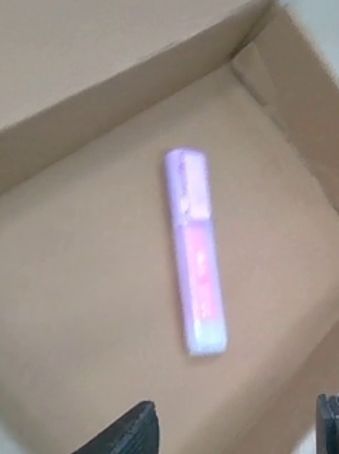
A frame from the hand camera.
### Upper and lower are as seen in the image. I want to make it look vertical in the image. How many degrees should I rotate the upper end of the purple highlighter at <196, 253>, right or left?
Turn it 7° right

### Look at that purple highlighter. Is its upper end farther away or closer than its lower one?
Farther away

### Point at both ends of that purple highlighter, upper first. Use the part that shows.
<183, 148> and <209, 355>

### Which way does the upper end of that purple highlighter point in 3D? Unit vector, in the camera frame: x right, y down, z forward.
(-0.10, -0.96, 0.28)

